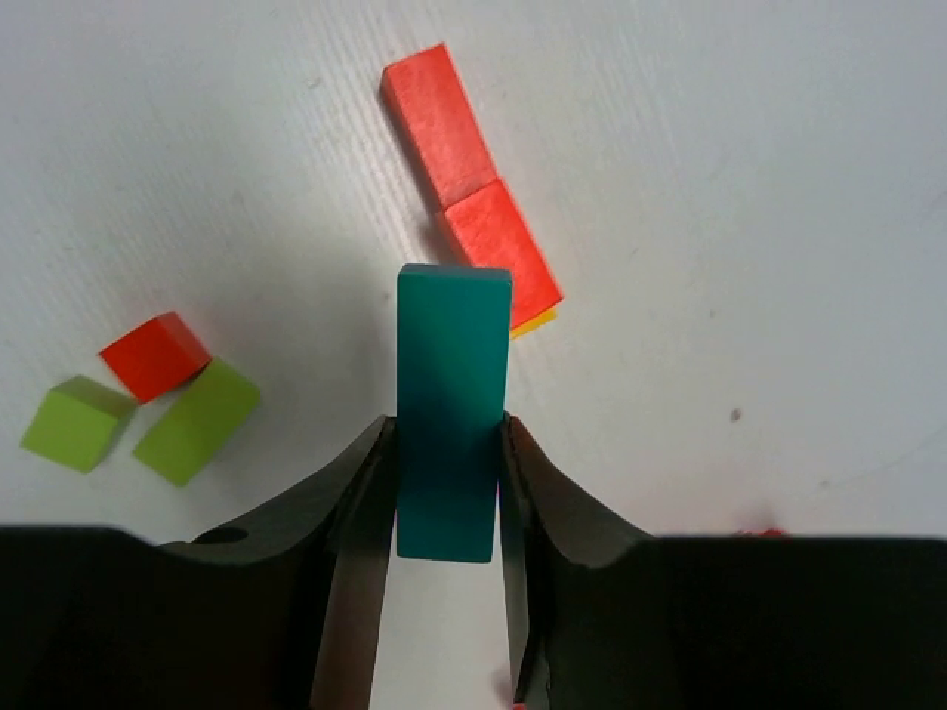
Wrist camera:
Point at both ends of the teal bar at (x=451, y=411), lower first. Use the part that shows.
(x=443, y=560) and (x=460, y=267)

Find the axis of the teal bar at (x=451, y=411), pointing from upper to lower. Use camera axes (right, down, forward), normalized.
[-0.07, 0.95, 0.30]

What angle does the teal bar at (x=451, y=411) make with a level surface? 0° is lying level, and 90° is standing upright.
8 deg

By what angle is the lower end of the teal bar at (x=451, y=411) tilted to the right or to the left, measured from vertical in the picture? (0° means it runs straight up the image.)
Left by 3 deg

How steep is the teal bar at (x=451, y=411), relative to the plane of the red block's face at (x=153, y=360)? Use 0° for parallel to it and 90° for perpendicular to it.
8 deg

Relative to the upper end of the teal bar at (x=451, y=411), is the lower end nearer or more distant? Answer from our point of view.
More distant

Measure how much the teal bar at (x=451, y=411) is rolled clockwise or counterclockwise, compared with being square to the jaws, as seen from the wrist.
CW by 4 deg

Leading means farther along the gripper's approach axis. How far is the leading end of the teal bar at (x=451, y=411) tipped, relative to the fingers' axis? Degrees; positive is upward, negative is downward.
57

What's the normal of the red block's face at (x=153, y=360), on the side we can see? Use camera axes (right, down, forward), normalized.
[0.22, 0.16, -0.96]

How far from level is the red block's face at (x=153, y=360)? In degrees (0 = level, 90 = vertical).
1 deg

